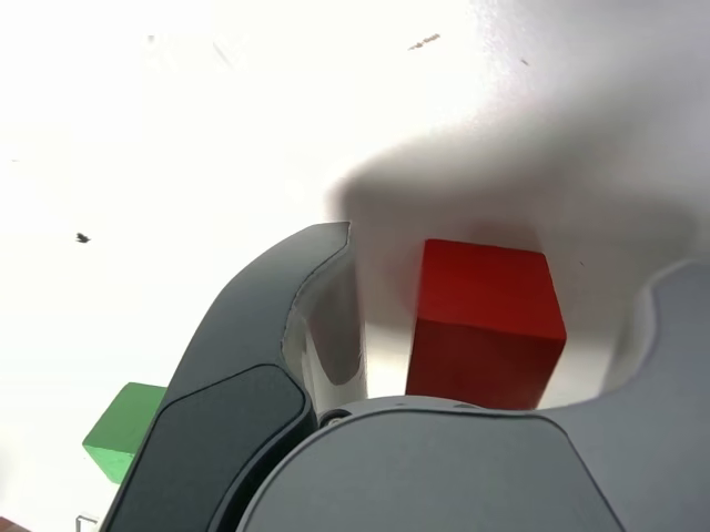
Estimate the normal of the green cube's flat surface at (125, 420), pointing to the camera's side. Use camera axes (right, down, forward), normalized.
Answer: [-0.07, -0.81, -0.59]
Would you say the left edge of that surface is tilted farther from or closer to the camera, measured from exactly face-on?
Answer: Farther from the camera
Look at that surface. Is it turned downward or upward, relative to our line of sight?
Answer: Upward
